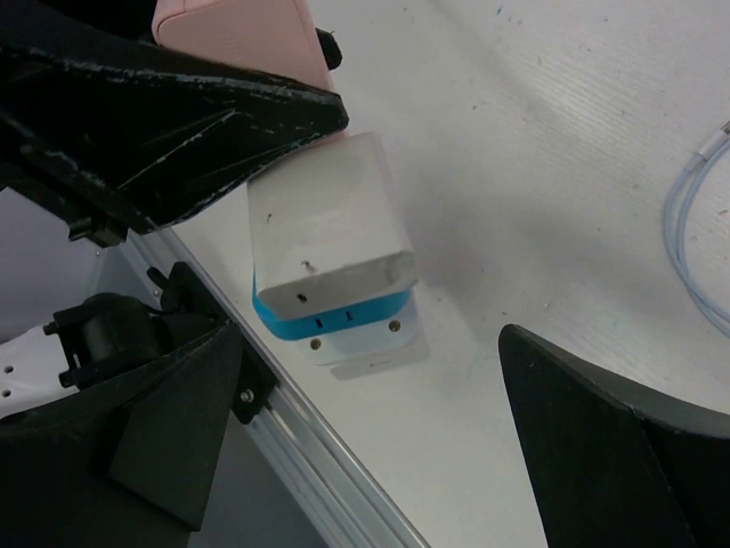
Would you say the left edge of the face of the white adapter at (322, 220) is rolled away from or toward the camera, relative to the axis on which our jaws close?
Away
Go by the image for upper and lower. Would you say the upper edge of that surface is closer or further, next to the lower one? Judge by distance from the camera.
Further
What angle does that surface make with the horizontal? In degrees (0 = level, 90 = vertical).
33°
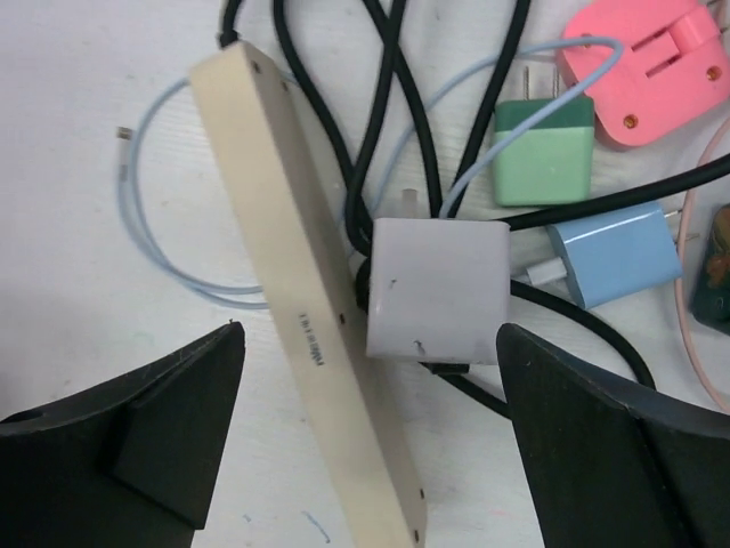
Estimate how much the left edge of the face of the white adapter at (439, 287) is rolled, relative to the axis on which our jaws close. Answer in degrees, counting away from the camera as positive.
5
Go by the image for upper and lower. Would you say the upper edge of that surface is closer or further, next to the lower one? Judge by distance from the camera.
Further
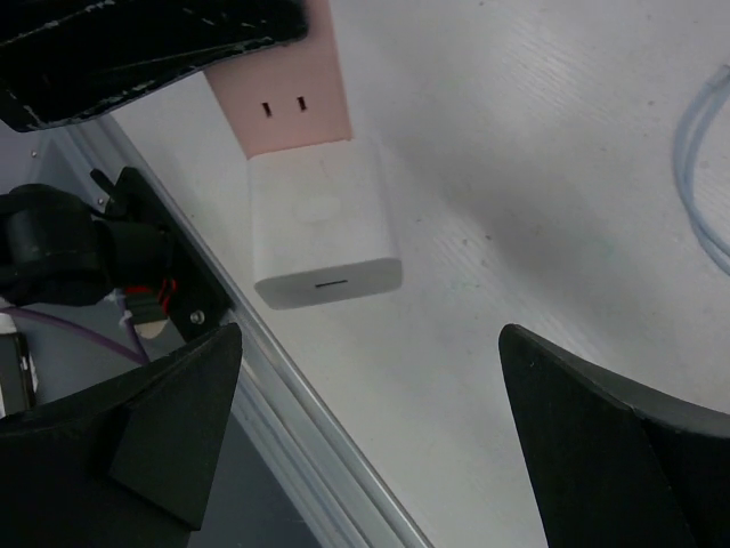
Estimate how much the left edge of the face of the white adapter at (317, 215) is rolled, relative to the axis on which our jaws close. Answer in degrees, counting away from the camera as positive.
4
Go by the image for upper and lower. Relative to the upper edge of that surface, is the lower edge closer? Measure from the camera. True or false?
True
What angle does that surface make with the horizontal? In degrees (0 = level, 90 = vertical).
36°
